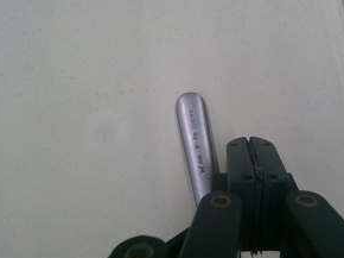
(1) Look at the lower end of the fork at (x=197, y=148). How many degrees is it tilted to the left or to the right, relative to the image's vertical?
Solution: Right by 10 degrees
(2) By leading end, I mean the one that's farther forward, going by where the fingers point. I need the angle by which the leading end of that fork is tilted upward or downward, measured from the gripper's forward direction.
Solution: Up by 64 degrees
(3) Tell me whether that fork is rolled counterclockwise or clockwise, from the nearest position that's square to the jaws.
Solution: CCW
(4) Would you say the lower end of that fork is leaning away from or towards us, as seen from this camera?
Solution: Towards
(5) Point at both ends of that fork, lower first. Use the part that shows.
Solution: (x=207, y=203) and (x=187, y=93)
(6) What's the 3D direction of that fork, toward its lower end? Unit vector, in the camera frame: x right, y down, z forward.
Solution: x=0.15, y=0.96, z=-0.24
